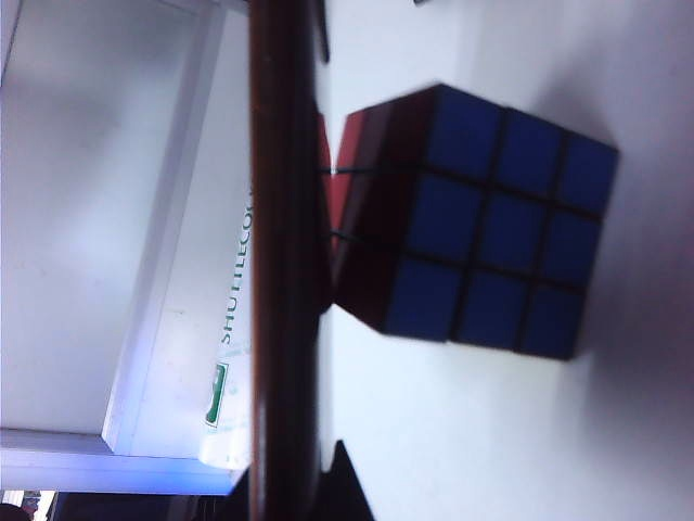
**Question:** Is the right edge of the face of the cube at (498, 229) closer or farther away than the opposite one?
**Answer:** Farther away.

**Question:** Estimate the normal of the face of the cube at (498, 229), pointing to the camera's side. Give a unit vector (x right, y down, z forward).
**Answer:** [0.35, 0.07, -0.93]

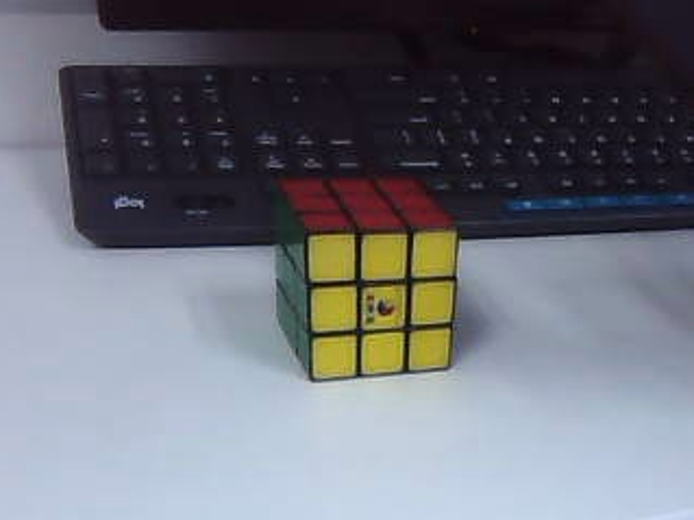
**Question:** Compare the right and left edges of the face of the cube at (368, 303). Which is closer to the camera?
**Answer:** The left edge.

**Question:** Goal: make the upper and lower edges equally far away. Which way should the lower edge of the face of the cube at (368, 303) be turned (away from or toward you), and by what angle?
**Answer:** Turn it toward me by 24 deg.

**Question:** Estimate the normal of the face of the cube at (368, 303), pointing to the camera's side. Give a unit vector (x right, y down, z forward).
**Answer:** [0.20, 0.36, -0.91]

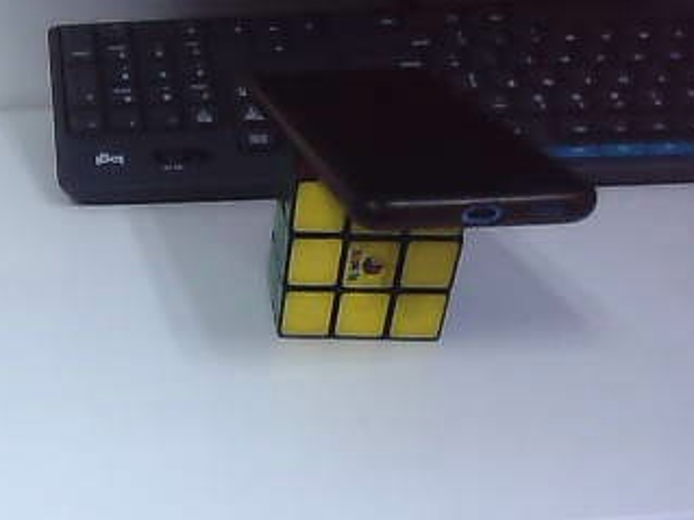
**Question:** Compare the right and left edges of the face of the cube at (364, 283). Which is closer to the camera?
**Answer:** The left edge.

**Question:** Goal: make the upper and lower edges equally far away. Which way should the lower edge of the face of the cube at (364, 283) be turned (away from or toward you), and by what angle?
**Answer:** Turn it toward me by 26 deg.

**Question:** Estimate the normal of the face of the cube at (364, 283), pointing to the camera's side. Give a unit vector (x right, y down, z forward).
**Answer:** [0.14, 0.42, -0.90]

